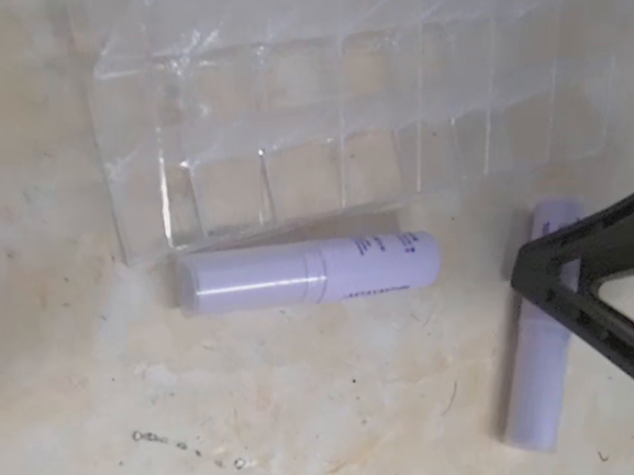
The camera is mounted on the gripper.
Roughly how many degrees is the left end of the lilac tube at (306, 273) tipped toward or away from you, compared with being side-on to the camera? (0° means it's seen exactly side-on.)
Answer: Toward me by 28 deg
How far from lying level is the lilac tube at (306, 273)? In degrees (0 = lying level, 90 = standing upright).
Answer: 4 deg
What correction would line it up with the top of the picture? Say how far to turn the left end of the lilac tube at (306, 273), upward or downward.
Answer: Turn it upward by 7 deg
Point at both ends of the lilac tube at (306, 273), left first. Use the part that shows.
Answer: (179, 289) and (440, 256)
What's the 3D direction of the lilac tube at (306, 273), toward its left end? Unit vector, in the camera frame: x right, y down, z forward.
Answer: [-0.88, 0.08, -0.47]
